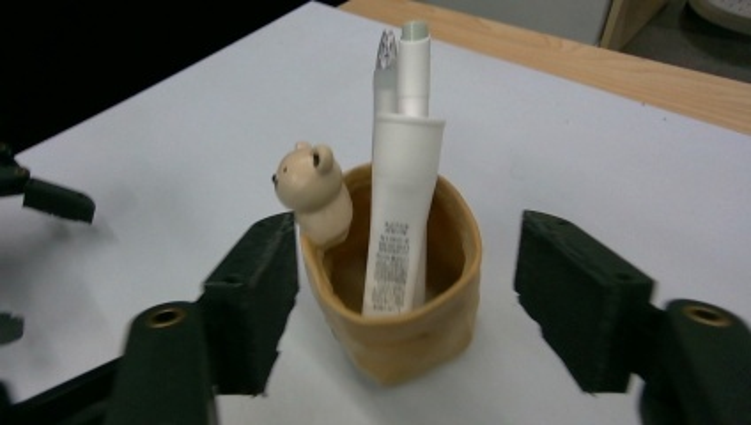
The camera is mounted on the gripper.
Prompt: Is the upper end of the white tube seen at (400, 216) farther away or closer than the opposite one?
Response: Closer

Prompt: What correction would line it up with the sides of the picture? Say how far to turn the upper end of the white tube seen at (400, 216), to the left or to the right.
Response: Turn it left by 4 degrees

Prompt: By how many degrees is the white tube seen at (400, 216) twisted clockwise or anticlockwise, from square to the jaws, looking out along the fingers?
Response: Clockwise by 3 degrees

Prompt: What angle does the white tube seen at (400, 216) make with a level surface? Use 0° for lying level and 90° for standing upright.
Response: 48 degrees

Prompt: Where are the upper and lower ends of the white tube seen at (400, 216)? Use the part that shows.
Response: (407, 115) and (393, 318)

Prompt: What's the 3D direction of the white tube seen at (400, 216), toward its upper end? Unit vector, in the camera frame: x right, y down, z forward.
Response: (0.06, -0.98, -0.18)

